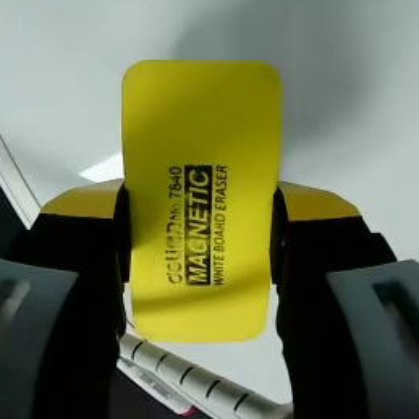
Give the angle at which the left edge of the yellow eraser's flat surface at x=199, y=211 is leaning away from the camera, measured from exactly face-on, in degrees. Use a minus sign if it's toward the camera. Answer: -1
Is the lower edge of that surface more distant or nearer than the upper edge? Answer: More distant.
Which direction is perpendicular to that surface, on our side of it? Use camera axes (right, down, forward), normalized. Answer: (0.05, 0.35, -0.94)
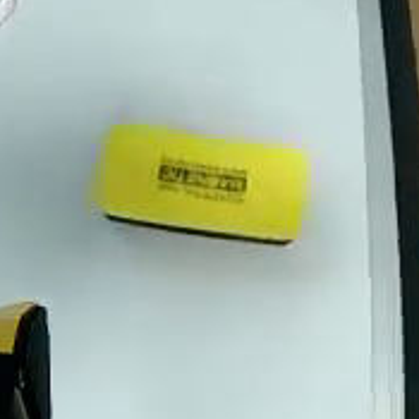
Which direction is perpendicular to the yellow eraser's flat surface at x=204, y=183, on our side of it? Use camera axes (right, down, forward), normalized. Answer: (0.02, -0.25, -0.97)
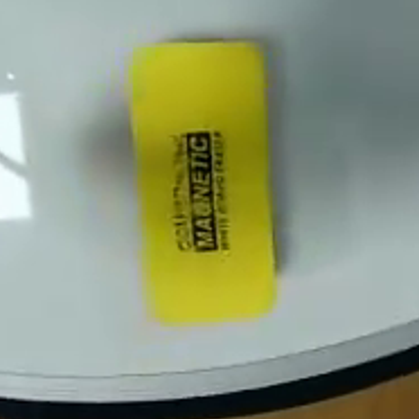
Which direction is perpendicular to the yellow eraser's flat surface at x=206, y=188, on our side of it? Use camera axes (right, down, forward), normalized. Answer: (0.08, 0.26, -0.96)
